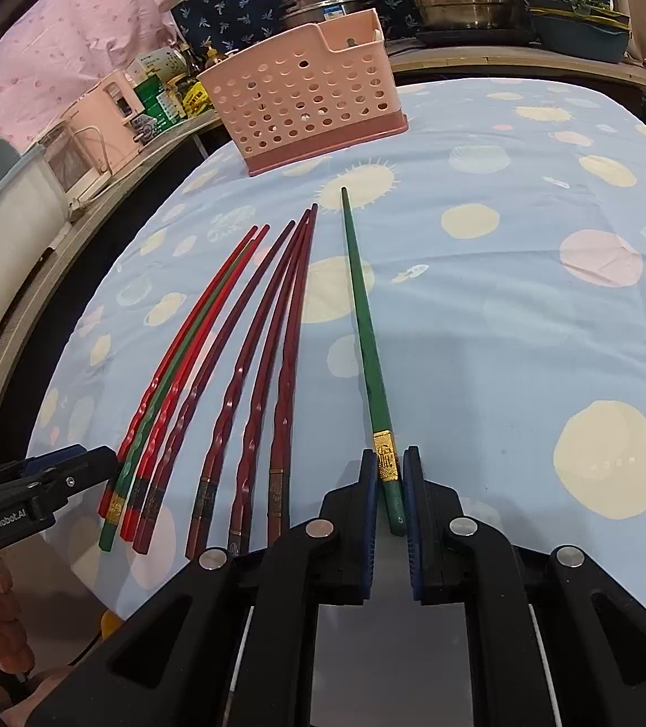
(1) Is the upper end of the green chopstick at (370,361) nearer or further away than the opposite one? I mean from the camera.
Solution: further away
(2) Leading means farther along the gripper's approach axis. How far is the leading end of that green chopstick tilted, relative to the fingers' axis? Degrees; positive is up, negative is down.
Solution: 42
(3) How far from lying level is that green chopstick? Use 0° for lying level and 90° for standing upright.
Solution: 1 degree
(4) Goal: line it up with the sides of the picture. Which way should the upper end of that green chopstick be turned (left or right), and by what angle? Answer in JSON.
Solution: {"turn": "right", "degrees": 9}
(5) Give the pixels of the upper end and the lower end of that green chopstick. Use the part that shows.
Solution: (344,187) and (400,536)
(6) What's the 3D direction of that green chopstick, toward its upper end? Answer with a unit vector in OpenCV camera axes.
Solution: [-0.05, -0.81, 0.59]
